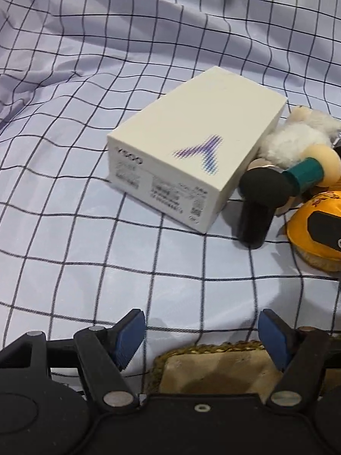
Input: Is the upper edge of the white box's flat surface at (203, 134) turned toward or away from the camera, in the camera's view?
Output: Away
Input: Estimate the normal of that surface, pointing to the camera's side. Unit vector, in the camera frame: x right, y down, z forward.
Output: x=0.10, y=-0.56, z=-0.82
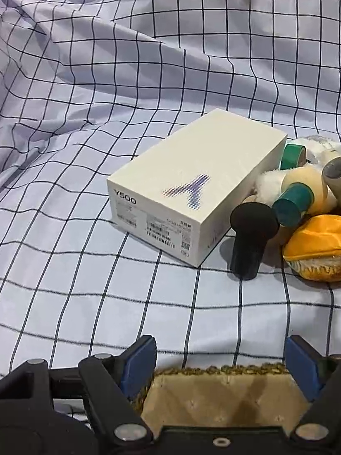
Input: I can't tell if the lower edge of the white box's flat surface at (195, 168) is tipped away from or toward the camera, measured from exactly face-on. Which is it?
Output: Toward
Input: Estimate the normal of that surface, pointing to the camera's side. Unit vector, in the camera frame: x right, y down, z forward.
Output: x=0.00, y=-0.70, z=-0.72
